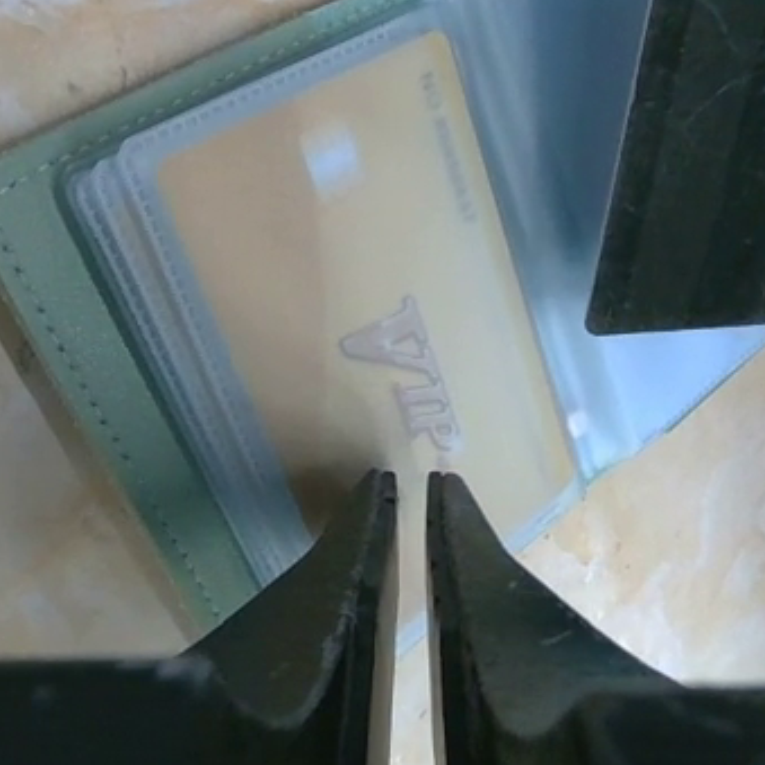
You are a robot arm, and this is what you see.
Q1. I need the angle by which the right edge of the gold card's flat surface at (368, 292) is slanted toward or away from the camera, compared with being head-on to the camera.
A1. 34 degrees away

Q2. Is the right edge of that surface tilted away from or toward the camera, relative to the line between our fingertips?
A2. away

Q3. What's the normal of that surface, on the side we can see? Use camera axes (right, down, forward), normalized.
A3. (0.57, 0.16, -0.81)

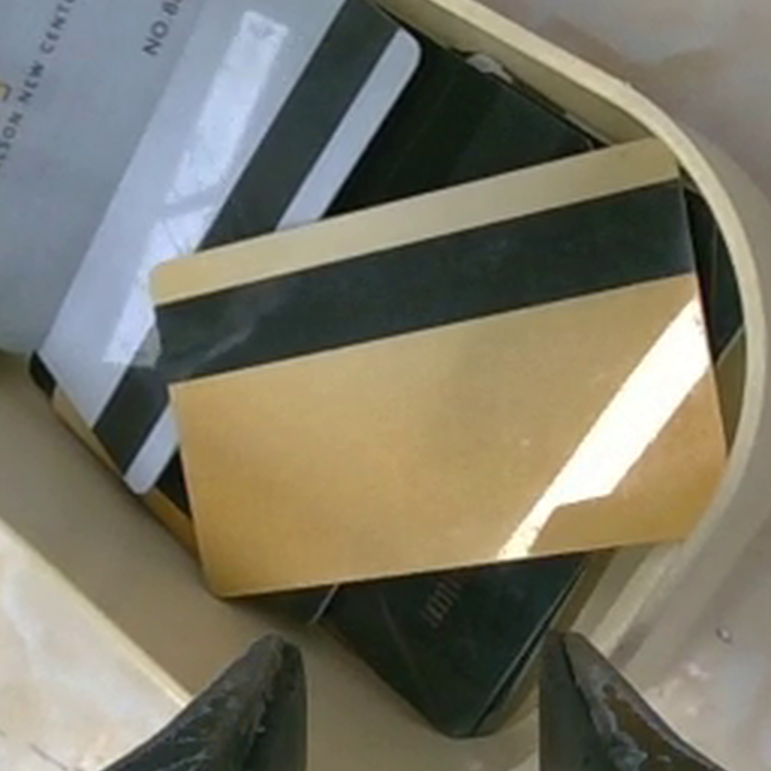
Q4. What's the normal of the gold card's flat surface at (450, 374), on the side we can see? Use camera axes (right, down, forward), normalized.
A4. (-0.43, 0.04, -0.90)

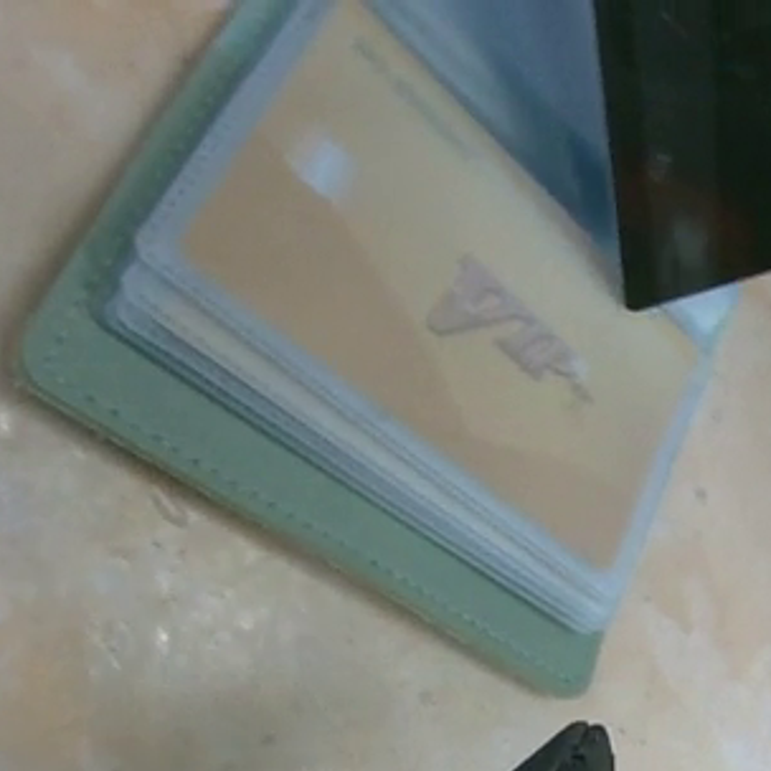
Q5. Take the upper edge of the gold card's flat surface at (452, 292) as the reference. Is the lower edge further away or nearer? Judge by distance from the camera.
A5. nearer

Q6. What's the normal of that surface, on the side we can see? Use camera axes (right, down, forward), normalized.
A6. (0.51, -0.19, -0.84)

